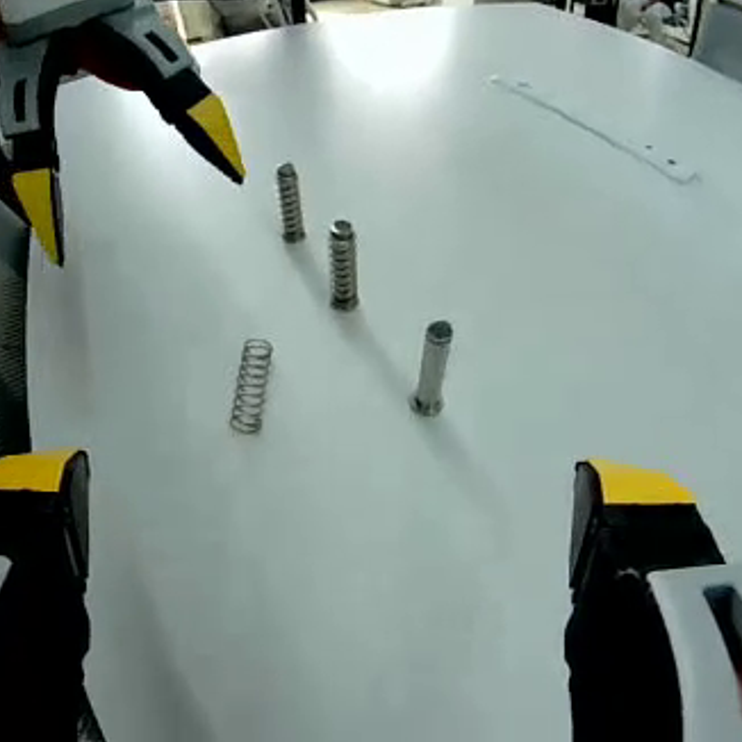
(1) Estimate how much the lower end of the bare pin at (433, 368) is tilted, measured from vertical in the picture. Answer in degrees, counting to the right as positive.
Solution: -10
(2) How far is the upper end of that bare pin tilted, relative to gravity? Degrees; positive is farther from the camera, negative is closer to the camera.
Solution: 0
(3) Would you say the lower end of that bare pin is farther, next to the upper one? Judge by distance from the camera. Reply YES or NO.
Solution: YES
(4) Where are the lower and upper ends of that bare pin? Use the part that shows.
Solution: (424, 416) and (440, 321)
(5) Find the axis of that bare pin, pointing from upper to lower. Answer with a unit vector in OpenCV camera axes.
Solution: x=0.00, y=0.59, z=0.81
